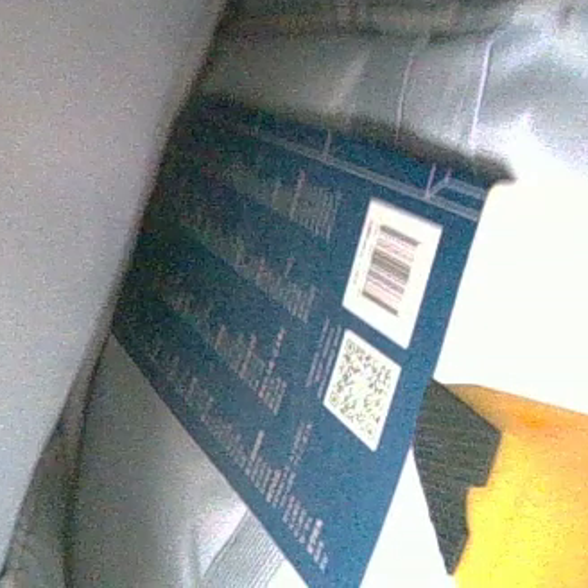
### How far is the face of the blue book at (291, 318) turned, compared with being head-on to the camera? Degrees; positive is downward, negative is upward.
-7

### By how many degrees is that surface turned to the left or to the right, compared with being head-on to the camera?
To the left by 44 degrees

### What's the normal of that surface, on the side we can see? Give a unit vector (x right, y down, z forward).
x=-0.69, y=-0.11, z=-0.71

